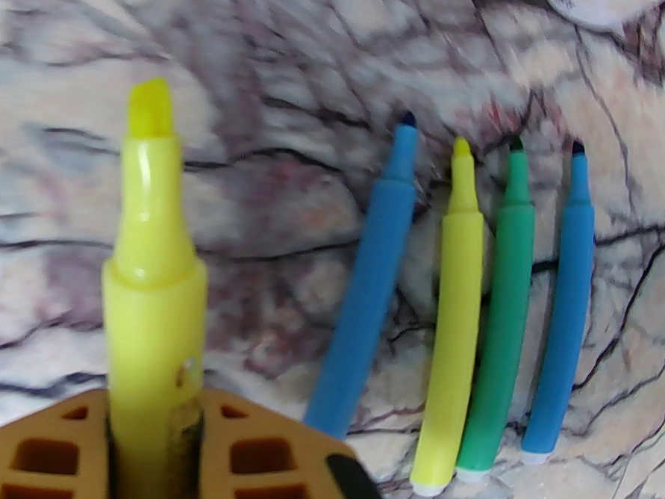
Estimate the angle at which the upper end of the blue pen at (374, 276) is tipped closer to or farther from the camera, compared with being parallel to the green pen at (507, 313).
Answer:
0°
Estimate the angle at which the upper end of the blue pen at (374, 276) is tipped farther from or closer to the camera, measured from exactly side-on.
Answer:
farther by 4°
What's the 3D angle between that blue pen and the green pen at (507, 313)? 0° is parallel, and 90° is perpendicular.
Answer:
8°
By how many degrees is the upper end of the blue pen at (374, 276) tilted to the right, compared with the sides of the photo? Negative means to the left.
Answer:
16
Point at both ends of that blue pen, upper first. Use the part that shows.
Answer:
(410, 112) and (318, 433)
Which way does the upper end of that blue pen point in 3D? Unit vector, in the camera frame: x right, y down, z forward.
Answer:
(0.26, -0.96, 0.09)
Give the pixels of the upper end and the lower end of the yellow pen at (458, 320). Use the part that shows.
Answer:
(460, 137) and (426, 496)
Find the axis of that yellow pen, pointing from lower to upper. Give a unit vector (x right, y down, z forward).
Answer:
(0.04, -1.00, 0.09)
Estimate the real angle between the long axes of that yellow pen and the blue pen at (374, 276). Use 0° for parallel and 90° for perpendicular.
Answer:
13°
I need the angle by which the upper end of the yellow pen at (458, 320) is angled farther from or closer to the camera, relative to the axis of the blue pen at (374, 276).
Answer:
closer by 3°
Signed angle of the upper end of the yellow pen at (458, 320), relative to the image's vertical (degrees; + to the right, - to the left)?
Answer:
5
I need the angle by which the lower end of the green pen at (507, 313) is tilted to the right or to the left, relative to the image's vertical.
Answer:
left by 8°
